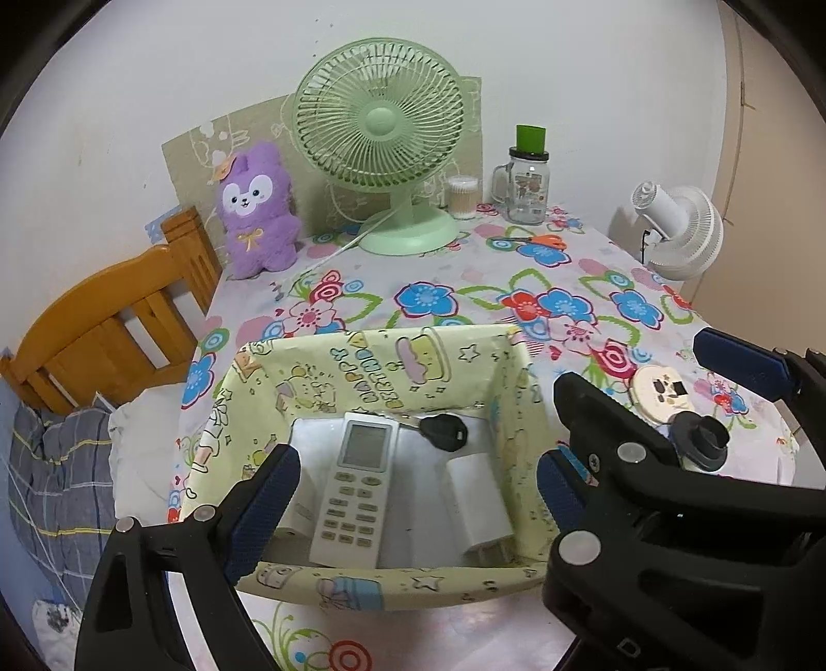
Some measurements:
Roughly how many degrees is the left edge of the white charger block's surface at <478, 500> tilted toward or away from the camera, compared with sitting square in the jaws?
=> away by 6 degrees
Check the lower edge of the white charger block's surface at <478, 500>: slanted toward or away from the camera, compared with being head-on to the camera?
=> toward
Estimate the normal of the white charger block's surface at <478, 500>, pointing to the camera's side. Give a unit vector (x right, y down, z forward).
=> x=-0.10, y=-0.73, z=-0.68
